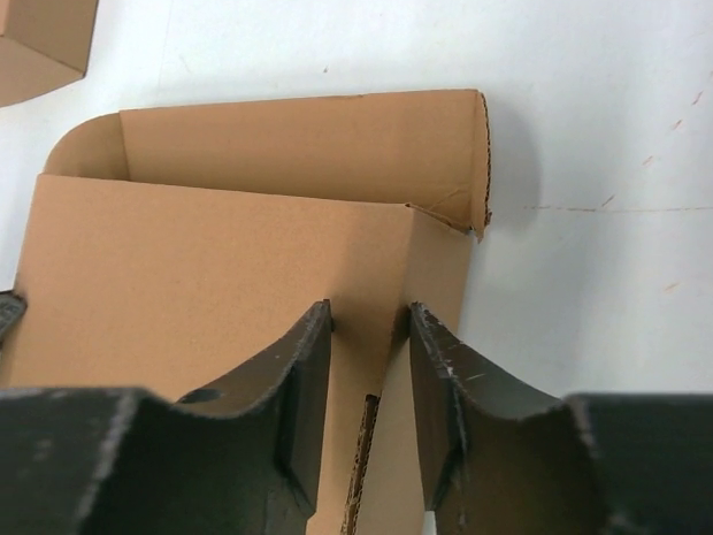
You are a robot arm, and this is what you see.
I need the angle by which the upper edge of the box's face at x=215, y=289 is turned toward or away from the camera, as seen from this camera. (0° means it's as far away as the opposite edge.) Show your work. Normal (right, down, forward): [-0.53, -0.10, -0.84]
Result: away from the camera by 6 degrees
